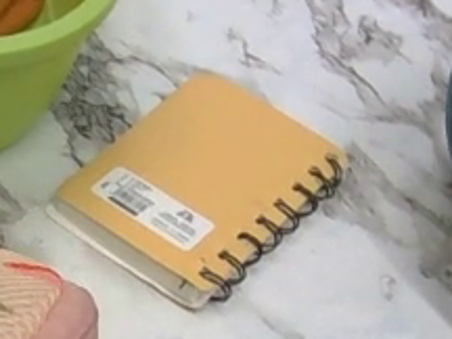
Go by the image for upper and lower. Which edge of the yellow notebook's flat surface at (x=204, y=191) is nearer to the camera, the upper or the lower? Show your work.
Normal (right, down, forward): (0.19, -0.70, -0.69)
Result: Lower
